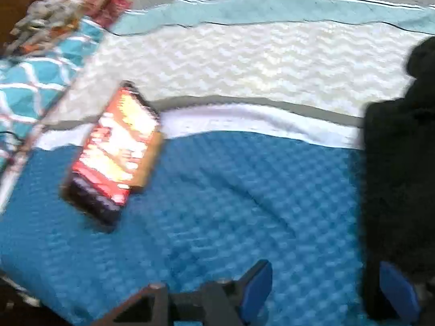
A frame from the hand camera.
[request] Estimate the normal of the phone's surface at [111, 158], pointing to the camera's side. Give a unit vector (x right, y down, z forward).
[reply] (0.79, -0.21, -0.58)
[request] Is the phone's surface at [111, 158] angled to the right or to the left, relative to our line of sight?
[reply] To the right
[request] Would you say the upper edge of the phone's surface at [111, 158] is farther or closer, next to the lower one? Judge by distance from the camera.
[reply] Farther
